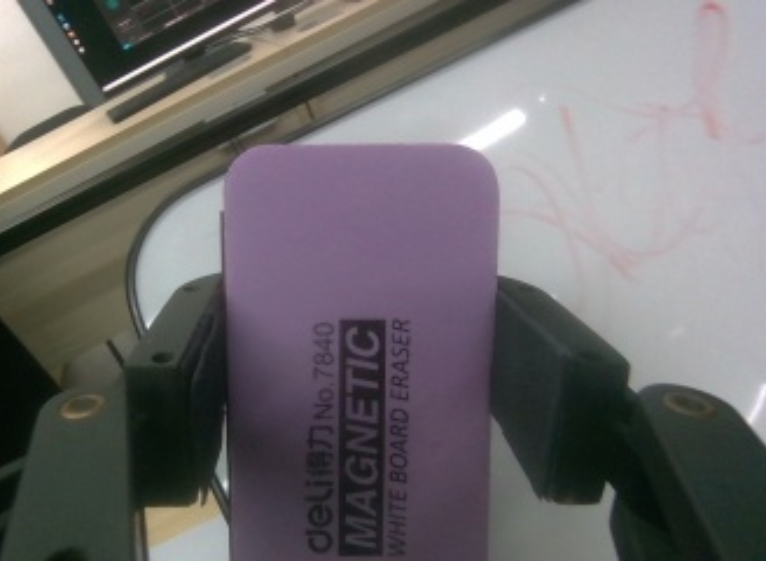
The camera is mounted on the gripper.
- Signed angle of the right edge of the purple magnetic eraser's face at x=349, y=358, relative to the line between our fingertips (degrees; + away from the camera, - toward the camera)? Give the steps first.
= Normal (right, down, forward): x=0.12, y=0.00, z=-0.99
Line between the fingertips: x=0.99, y=0.00, z=0.15
Result: -2
